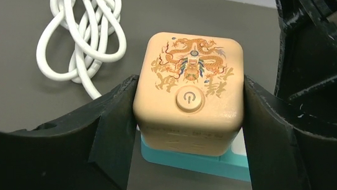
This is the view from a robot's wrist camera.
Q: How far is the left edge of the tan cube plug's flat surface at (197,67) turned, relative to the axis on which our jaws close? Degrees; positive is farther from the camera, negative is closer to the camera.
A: -3
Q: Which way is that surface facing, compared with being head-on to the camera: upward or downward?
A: Upward
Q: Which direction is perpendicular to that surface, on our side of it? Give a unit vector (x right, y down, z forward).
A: (-0.03, -0.42, -0.91)
